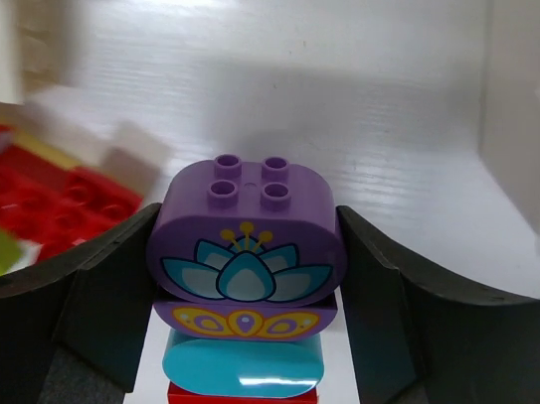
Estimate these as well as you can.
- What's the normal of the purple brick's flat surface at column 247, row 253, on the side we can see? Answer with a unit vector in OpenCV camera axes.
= (0.00, 0.57, -0.82)
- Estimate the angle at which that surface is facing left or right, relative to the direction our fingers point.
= 0 degrees
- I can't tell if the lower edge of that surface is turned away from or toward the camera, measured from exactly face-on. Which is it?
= Away
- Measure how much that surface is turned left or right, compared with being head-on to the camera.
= 3 degrees left
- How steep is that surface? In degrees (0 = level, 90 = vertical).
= 5 degrees
